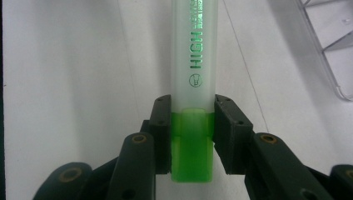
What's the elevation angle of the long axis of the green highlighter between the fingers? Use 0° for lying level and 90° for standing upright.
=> 16 degrees
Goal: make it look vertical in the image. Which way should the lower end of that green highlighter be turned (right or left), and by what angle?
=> turn it right by 3 degrees
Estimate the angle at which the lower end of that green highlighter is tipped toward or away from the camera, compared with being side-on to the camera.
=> away from the camera by 3 degrees
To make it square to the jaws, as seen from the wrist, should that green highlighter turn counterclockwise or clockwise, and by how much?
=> turn it counterclockwise by 2 degrees
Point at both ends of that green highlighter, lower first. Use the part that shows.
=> (188, 182) and (197, 0)
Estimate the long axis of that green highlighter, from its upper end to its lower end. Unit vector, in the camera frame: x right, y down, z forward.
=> [-0.04, 1.00, 0.08]
